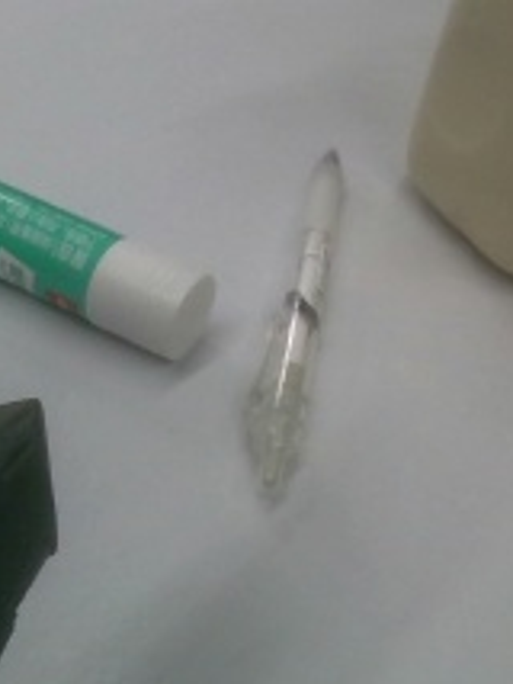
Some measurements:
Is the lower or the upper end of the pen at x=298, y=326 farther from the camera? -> the upper end
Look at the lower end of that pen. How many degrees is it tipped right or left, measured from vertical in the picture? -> 12° left
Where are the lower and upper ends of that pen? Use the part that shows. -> x=261, y=494 and x=337, y=152
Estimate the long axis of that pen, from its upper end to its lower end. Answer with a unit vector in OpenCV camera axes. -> (-0.19, 0.72, -0.67)
